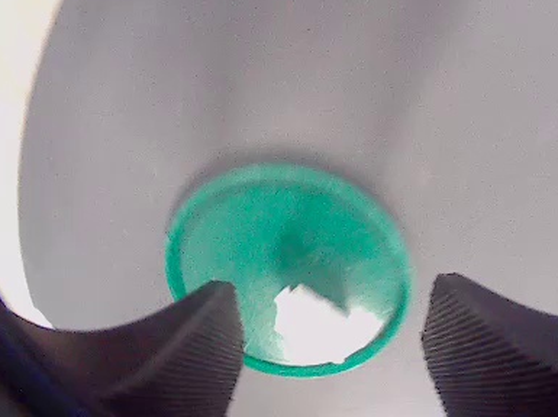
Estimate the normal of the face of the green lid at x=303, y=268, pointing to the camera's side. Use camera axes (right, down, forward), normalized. x=-0.12, y=0.18, z=-0.98
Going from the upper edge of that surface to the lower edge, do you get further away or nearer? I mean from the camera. further away
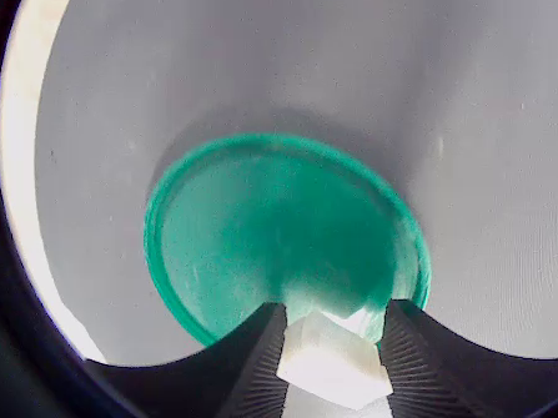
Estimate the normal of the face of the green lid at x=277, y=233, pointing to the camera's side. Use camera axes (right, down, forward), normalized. x=-0.16, y=0.27, z=-0.95
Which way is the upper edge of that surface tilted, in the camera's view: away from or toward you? toward
